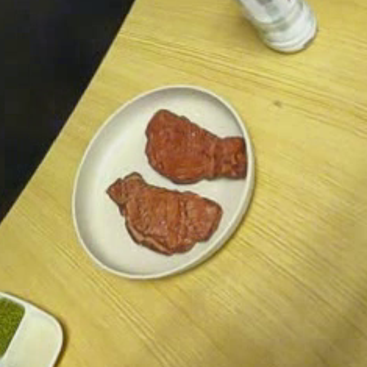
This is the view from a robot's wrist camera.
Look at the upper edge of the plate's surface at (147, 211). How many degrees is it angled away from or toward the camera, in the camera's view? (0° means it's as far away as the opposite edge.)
away from the camera by 20 degrees

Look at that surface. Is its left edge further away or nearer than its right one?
further away

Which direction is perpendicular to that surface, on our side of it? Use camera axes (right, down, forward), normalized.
[-0.46, -0.33, -0.82]

